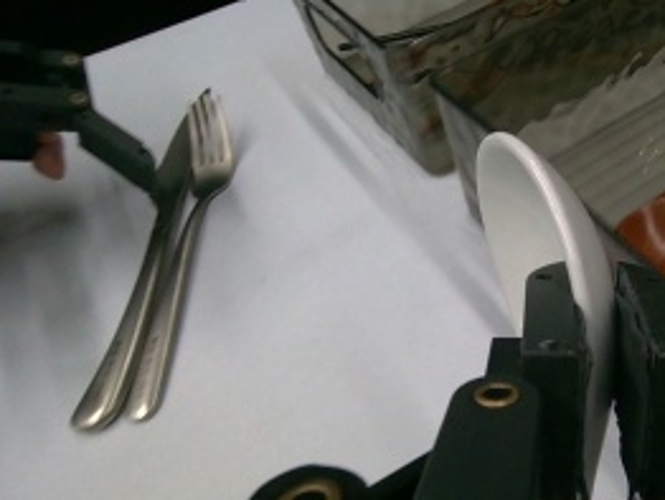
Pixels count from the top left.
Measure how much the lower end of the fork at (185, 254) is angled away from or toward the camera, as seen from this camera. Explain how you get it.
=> Ends: lower (140, 420); upper (227, 98)
Axis, upper to lower (right, down, forward): (-0.05, 0.76, -0.64)
Result: 40° toward the camera
